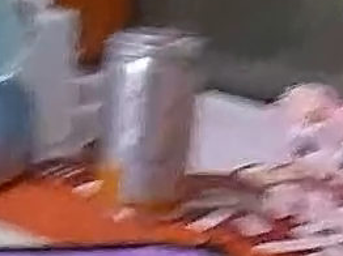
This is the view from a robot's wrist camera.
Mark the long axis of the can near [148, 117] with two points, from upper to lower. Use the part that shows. [156, 27] and [140, 207]
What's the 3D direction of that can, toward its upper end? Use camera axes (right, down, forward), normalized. x=0.10, y=-0.98, z=-0.14
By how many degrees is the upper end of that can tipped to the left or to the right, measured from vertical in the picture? To the right by 5°.
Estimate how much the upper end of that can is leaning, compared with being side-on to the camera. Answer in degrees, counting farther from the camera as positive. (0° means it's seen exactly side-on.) -8
